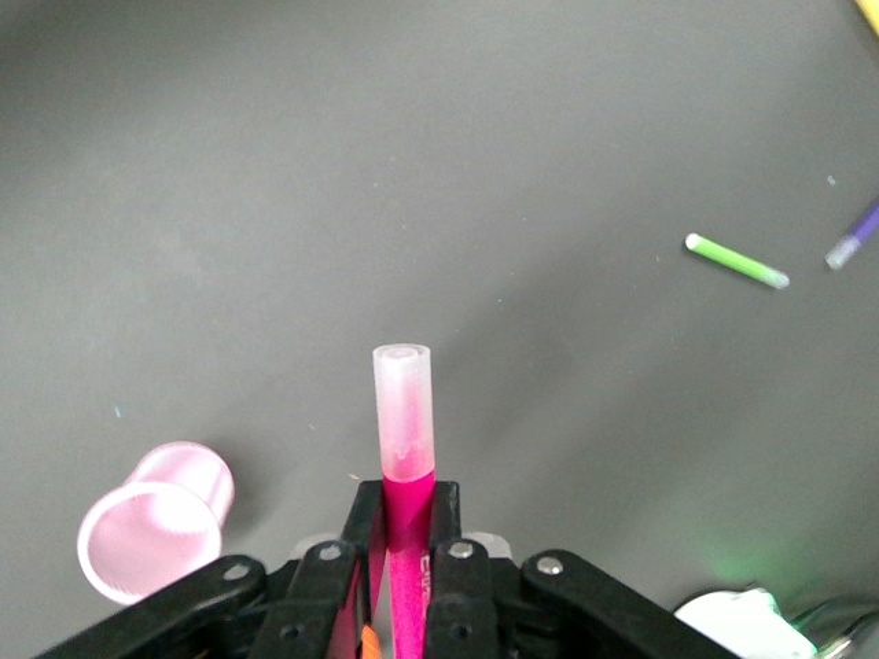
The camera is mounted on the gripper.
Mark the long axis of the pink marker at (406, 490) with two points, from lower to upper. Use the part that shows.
(411, 658) and (402, 344)
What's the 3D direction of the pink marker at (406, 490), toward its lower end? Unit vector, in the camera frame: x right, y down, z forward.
[0.02, 0.99, 0.13]
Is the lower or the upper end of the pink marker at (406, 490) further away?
Lower.
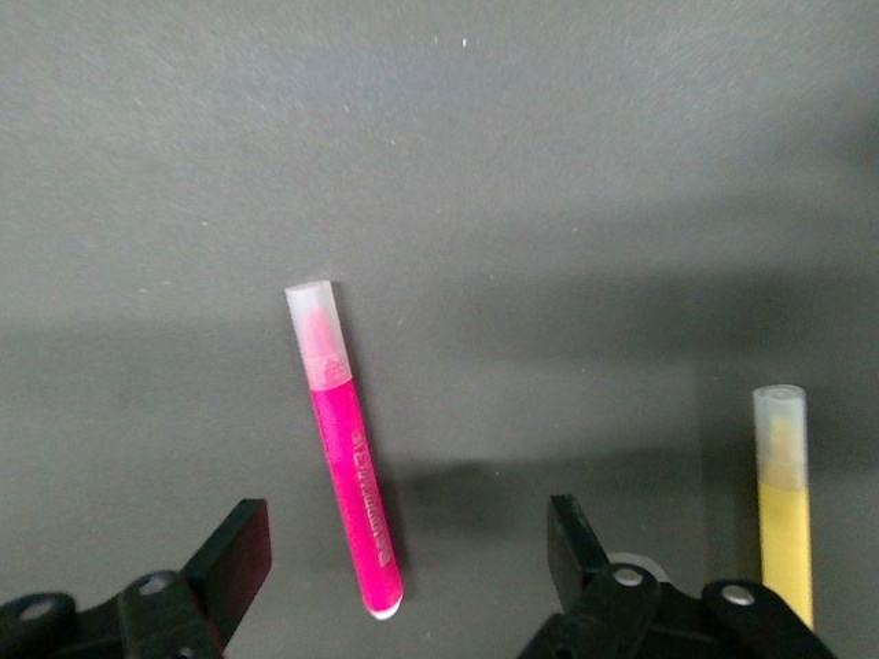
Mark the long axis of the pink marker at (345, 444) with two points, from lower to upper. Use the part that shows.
(388, 618) and (306, 284)
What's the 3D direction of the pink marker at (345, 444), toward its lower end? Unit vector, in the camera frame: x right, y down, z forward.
[0.18, 0.96, 0.21]
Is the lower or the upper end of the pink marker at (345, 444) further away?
Lower.
